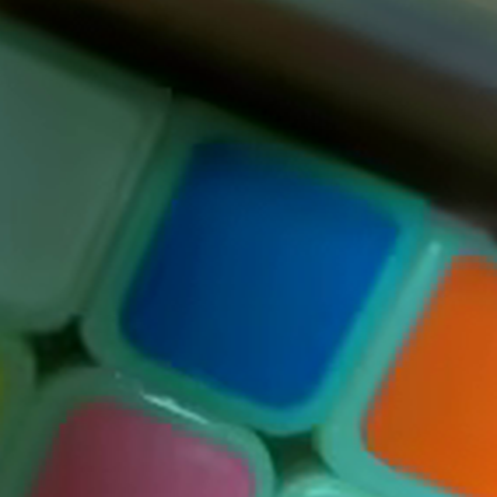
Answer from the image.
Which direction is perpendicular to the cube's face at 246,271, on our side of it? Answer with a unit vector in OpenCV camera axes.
[0.24, 0.07, -0.97]
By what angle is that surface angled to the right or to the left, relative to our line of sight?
14° to the right.
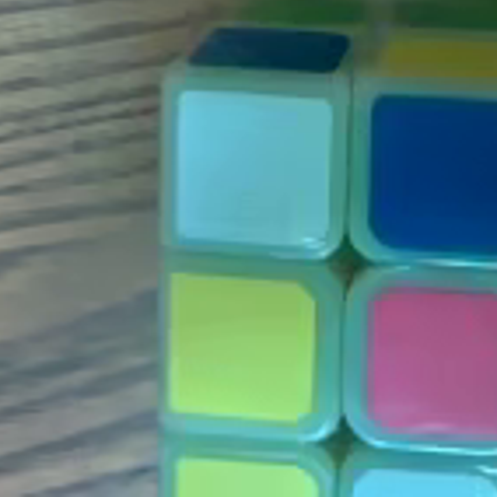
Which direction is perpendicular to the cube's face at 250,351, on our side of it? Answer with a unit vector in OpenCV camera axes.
[-0.19, 0.39, -0.90]
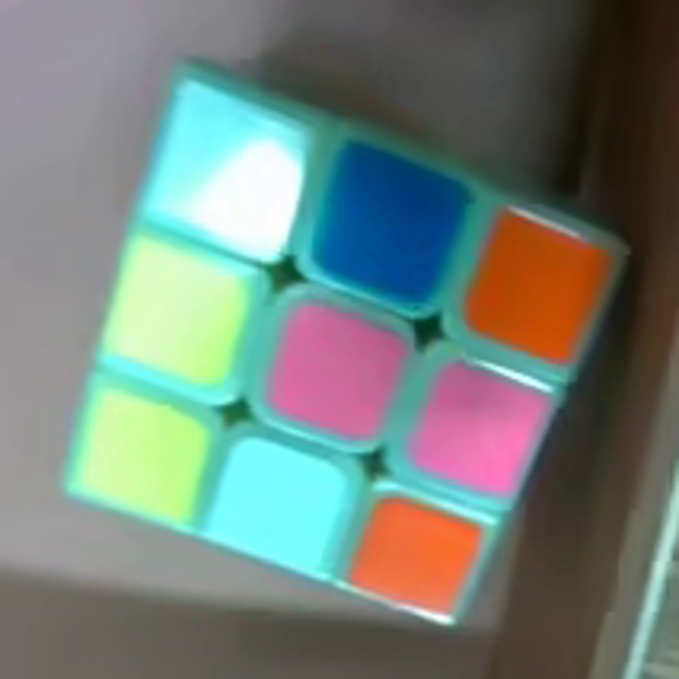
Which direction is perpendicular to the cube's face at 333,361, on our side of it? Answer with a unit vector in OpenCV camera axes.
[-0.11, 0.20, -0.97]
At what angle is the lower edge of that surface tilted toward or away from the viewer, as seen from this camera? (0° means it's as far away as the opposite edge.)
13° away from the viewer.
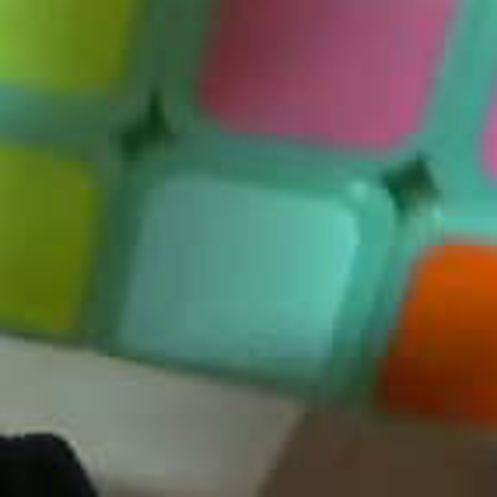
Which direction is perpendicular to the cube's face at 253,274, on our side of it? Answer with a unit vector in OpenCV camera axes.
[0.09, 0.50, -0.86]
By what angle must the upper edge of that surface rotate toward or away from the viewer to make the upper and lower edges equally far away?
Turn it 31° away from the viewer.
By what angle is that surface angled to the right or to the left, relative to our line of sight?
6° to the right.
